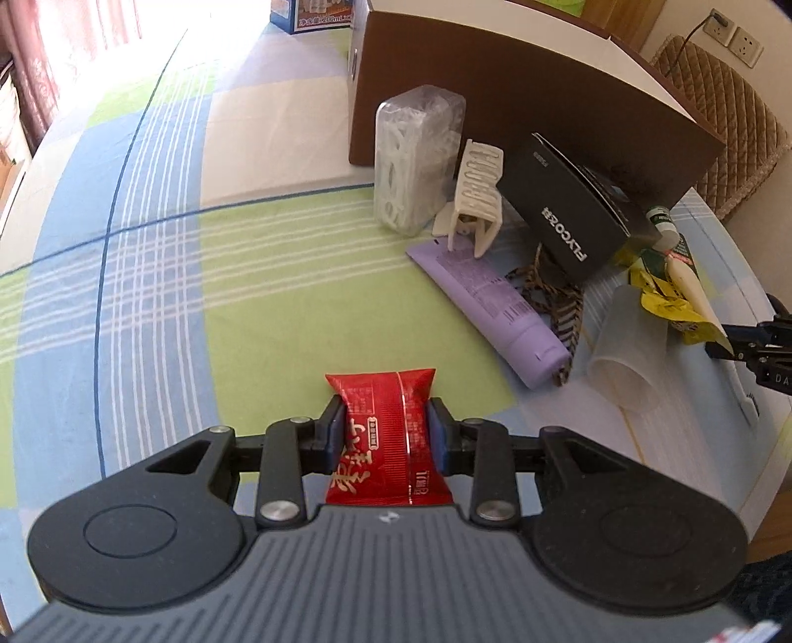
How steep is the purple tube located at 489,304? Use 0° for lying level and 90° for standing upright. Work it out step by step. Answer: Ends: upper 422,234; lower 553,376
Axis, lower to upper (right, down, forward): (-0.50, -0.69, 0.53)
Up: (0.17, -0.45, -0.88)
Result: 14°
